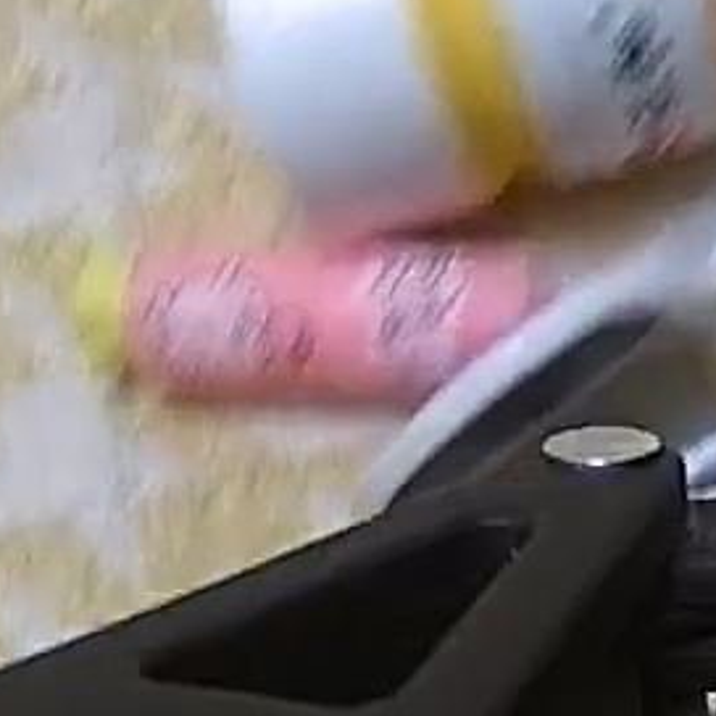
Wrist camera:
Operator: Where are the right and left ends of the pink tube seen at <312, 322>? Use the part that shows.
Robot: <548, 309> and <79, 331>
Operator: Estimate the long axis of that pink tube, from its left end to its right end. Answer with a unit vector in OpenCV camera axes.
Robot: [0.95, -0.07, -0.31]
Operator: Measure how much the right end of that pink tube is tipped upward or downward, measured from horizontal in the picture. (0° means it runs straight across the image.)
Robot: up by 3 degrees
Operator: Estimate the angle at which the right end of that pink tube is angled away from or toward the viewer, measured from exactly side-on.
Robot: toward by 20 degrees
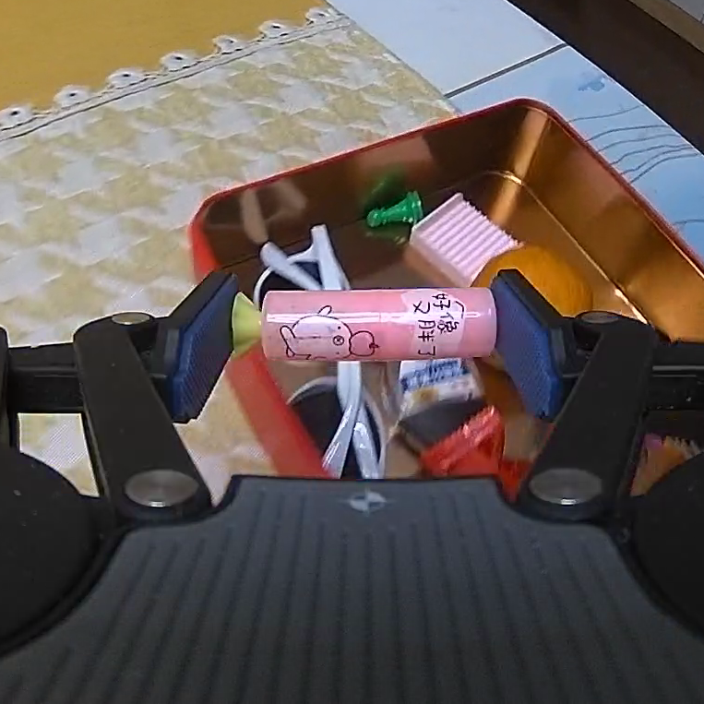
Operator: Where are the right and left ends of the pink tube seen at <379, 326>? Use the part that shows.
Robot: <496, 323> and <261, 326>
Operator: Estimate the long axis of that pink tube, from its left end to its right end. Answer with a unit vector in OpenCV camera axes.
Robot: [1.00, -0.01, -0.05]
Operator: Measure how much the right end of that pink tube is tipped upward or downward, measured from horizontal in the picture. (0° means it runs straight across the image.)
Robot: up by 1 degree
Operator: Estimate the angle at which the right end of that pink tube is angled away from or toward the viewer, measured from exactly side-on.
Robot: toward by 1 degree
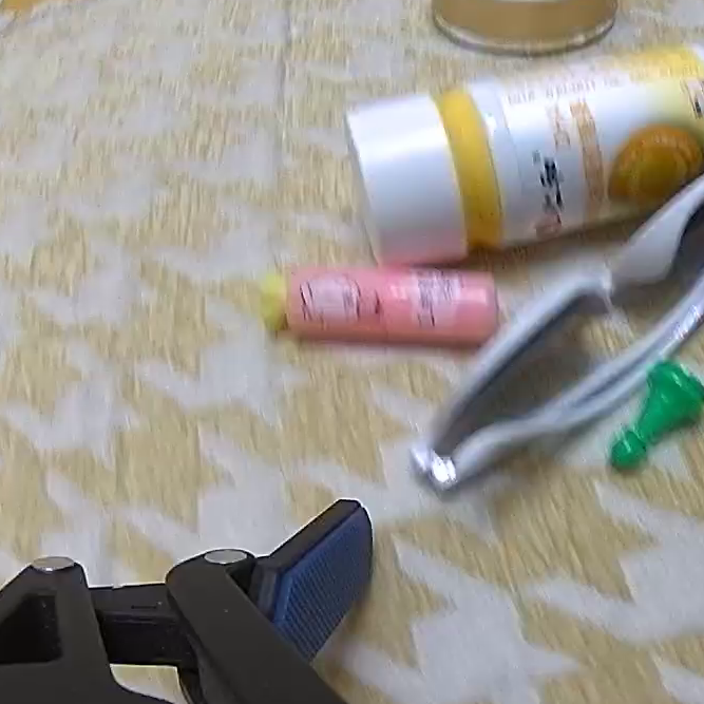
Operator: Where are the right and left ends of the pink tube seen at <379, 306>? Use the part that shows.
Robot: <498, 314> and <261, 298>
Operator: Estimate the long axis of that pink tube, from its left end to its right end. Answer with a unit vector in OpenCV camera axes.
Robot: [0.98, 0.07, -0.19]
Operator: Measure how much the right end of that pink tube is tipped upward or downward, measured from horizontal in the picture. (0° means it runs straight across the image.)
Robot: down by 4 degrees
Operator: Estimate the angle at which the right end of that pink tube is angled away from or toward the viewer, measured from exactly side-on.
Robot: toward by 10 degrees
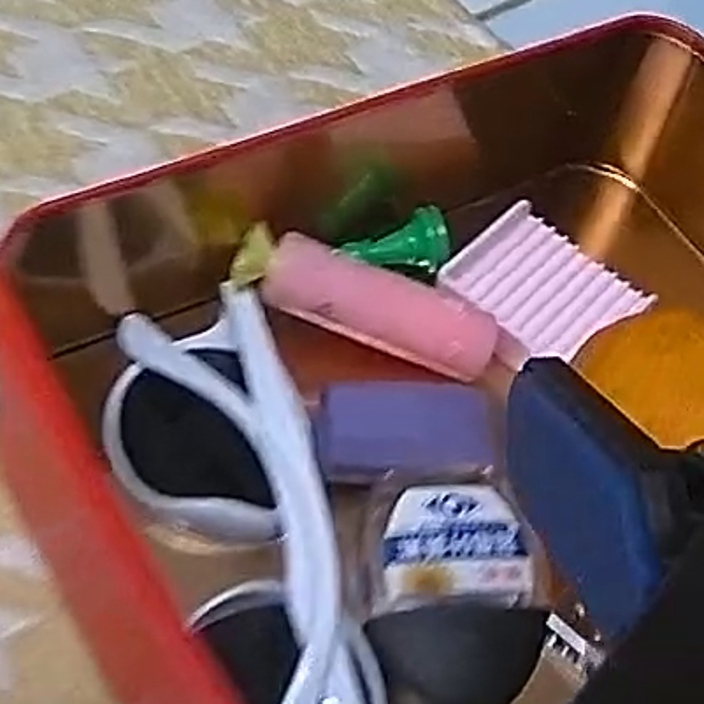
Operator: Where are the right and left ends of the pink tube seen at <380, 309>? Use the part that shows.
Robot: <493, 354> and <268, 263>
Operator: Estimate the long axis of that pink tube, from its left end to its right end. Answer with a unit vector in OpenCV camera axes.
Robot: [0.91, 0.37, 0.19]
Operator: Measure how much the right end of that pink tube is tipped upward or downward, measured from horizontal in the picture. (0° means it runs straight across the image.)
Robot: down by 22 degrees
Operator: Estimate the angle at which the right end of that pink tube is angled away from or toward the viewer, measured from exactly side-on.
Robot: away by 11 degrees
